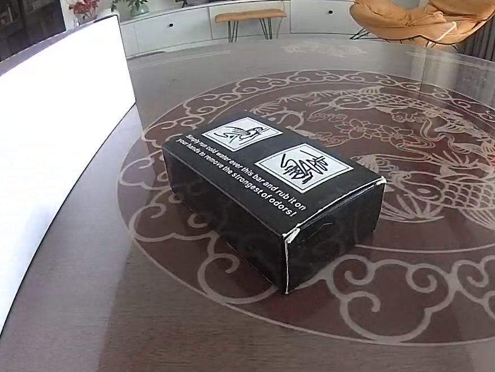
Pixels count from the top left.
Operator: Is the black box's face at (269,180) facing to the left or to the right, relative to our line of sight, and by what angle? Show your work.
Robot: Normal (right, down, forward): [-0.13, -0.80, -0.59]
Result: 9° left.
